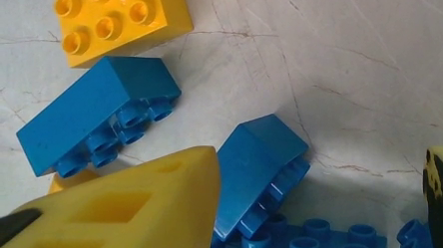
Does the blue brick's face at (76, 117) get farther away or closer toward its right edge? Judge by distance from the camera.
Closer

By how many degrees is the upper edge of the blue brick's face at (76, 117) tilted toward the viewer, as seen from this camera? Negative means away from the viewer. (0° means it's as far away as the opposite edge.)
5

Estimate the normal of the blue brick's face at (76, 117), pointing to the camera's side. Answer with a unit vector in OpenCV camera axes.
[-0.46, 0.12, -0.88]

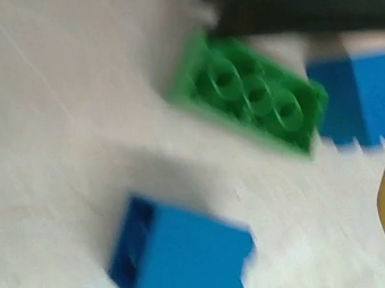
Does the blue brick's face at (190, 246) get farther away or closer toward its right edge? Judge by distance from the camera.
Farther away

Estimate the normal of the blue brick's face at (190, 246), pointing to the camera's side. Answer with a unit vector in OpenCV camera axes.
[0.44, 0.01, -0.90]

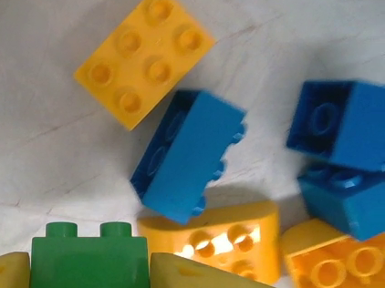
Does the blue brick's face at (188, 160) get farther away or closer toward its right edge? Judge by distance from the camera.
Farther away

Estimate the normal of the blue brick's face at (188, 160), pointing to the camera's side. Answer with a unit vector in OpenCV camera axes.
[0.29, 0.16, -0.94]

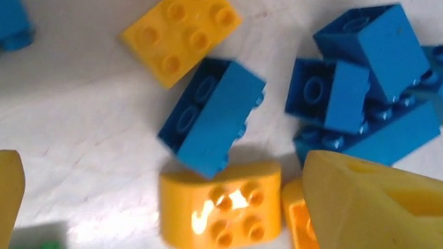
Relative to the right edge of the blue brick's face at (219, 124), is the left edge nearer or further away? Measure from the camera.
Nearer

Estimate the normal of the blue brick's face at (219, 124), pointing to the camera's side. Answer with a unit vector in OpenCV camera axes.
[0.41, 0.21, -0.89]

